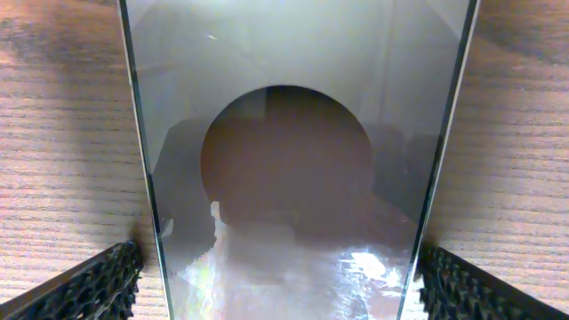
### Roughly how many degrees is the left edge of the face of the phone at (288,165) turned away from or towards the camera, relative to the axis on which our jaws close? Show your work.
Normal (right, down, forward): [-0.02, 0.34, -0.94]
Line between the fingertips: [1.00, 0.01, -0.01]
Result: 0°.

